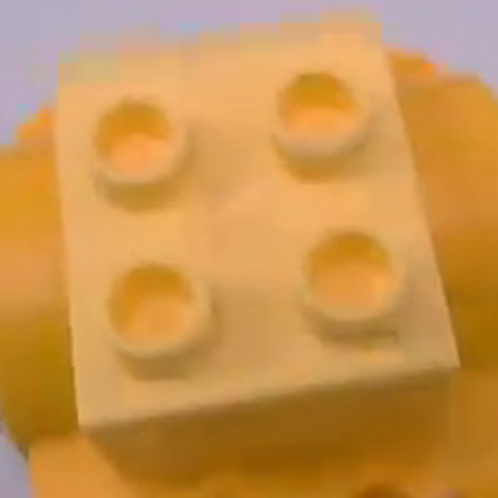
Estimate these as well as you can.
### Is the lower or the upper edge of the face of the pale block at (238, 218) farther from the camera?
Upper

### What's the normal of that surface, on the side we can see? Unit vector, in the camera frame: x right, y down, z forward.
(-0.06, -0.43, -0.90)

